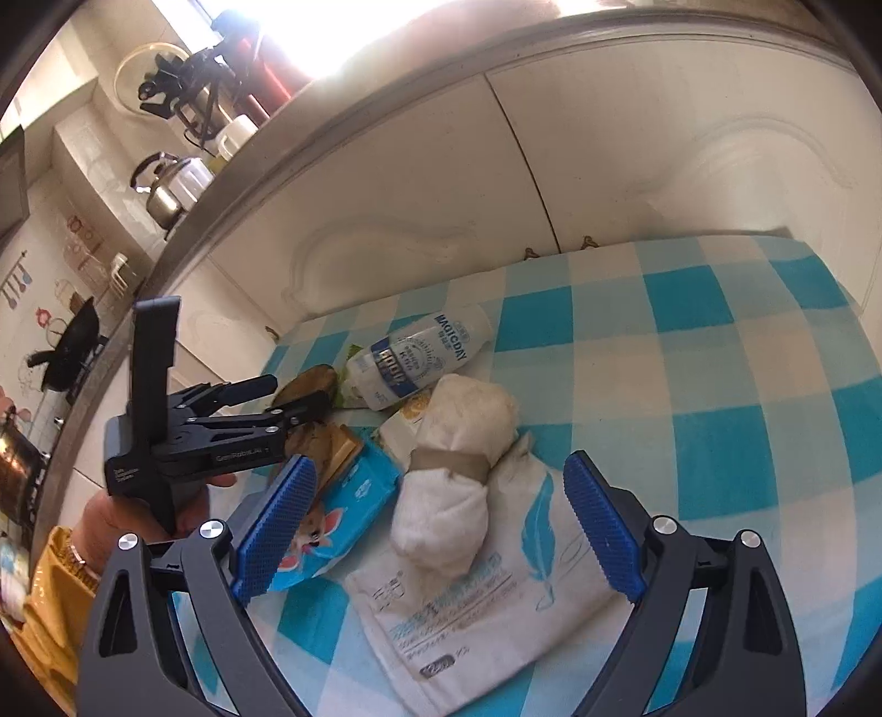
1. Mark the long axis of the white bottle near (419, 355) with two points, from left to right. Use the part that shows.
(351, 393) and (487, 318)
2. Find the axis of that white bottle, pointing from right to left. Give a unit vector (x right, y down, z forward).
(-0.86, 0.48, -0.16)
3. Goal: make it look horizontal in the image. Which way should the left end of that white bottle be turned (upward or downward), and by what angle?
Turn it up by 29 degrees
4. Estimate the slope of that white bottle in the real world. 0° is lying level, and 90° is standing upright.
11 degrees
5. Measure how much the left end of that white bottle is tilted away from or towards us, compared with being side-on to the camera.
Towards by 7 degrees
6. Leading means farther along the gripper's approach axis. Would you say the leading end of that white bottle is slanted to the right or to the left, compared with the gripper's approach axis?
Right
